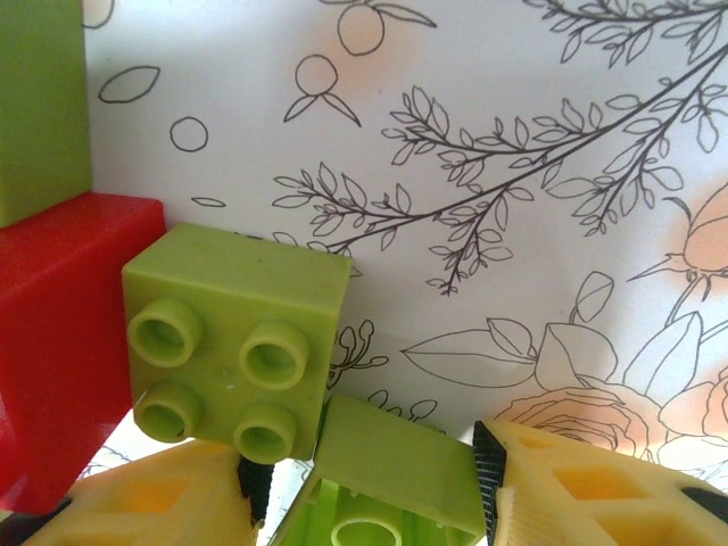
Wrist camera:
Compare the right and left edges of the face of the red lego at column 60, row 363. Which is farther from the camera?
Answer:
The right edge.
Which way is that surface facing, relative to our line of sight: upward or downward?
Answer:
Downward.
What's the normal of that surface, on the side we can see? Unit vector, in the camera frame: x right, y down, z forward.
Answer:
[0.98, 0.17, -0.08]
